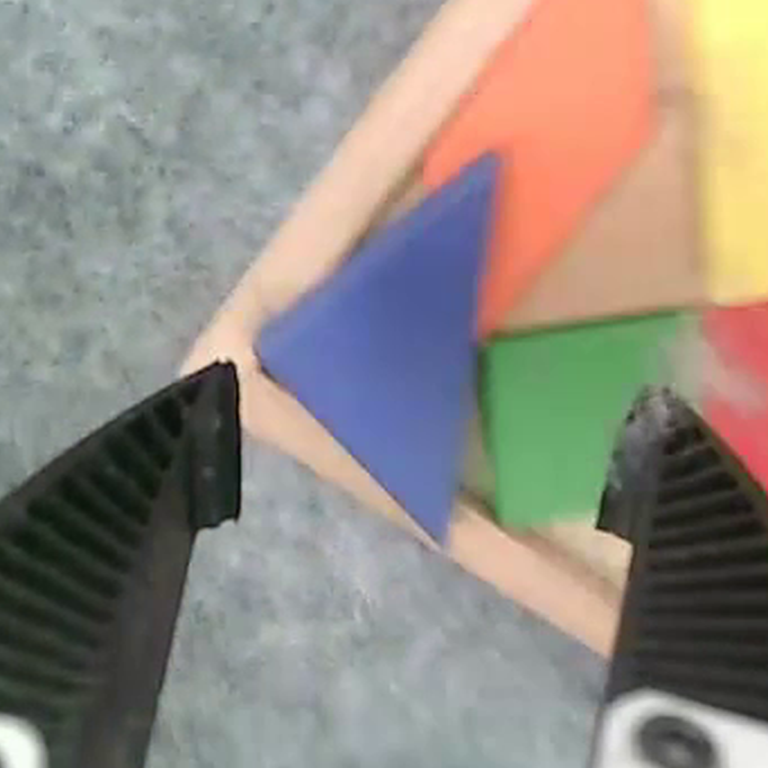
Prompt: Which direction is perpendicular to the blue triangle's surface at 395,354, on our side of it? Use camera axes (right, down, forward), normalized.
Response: [0.04, 0.41, -0.91]

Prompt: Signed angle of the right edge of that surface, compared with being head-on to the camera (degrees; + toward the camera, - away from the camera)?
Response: -3

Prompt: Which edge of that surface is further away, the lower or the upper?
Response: The lower edge

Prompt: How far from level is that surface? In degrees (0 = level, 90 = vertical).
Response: 1°

